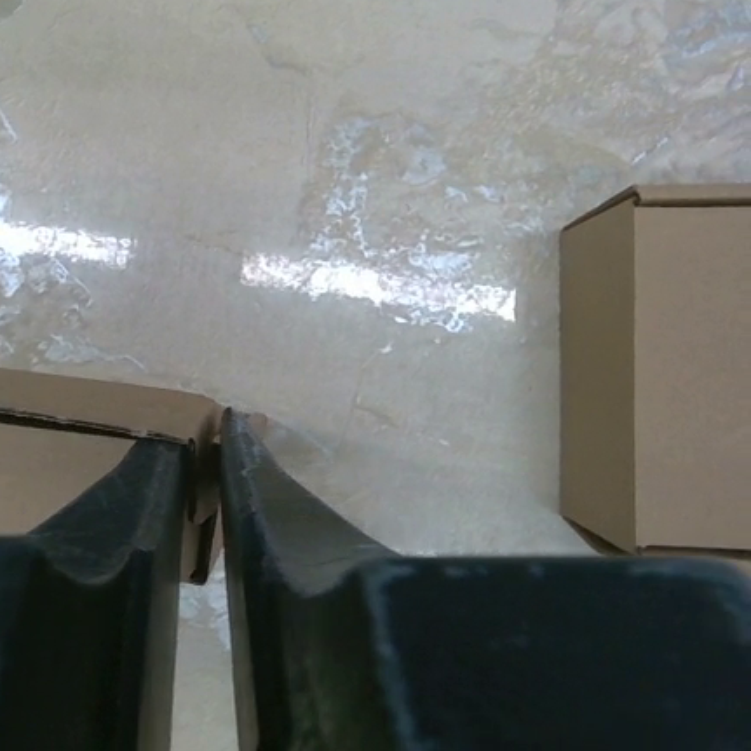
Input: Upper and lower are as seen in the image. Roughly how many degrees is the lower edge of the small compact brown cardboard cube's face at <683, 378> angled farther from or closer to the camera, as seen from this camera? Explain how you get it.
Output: Normal (right, down, forward): (0.09, 0.01, -1.00)
Result: 1° farther from the camera.
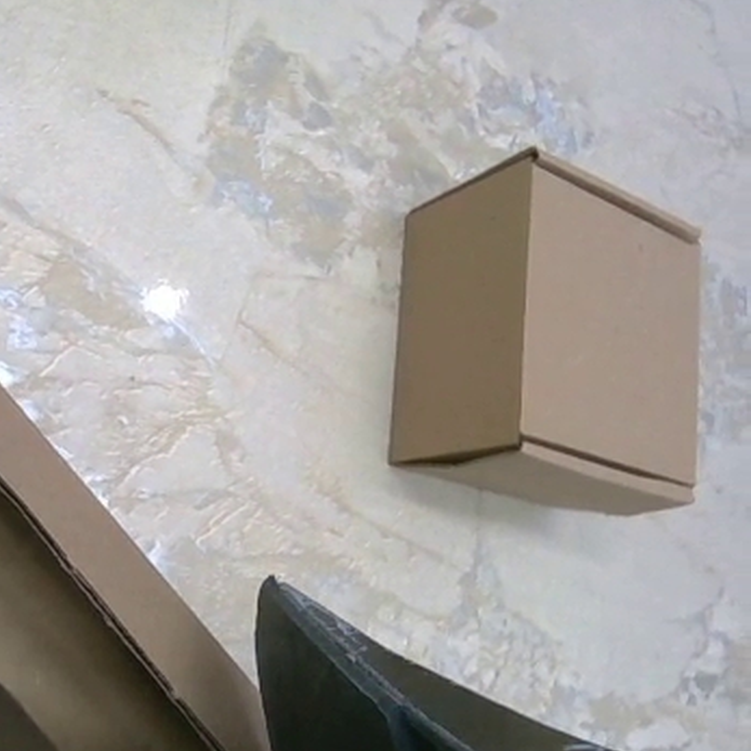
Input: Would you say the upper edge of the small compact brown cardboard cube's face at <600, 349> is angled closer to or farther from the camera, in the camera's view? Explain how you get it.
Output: Normal (right, down, forward): (0.69, -0.19, -0.70)
Result: Farther from the camera.
